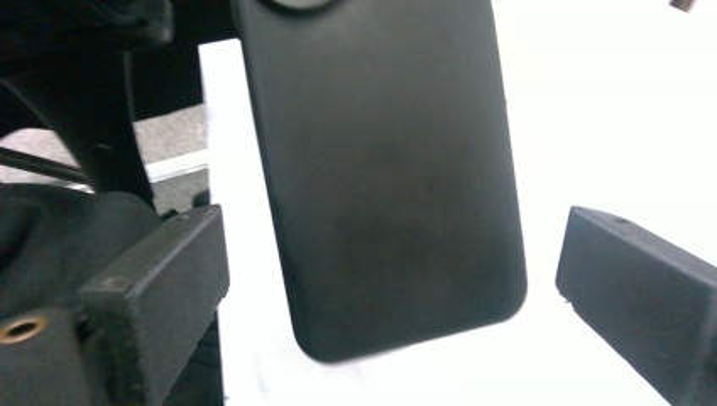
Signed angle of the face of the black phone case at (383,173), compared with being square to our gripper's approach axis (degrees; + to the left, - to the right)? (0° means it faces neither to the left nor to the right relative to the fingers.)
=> -6
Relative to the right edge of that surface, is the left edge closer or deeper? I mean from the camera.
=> Closer.
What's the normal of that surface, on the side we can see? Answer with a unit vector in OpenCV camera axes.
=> x=0.11, y=0.05, z=-0.99
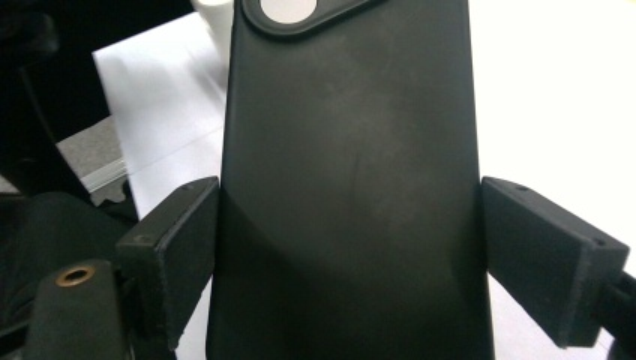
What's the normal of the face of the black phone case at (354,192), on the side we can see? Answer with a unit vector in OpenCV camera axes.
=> x=-0.02, y=-0.14, z=-0.99
